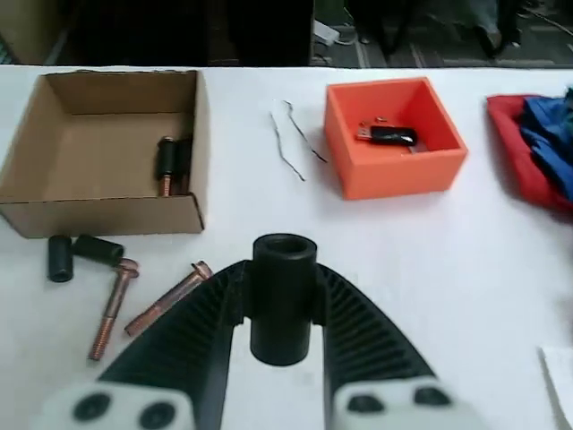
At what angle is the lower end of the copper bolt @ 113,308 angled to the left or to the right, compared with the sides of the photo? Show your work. Ends: lower 93,360; upper 131,260
Result: 21 degrees left.
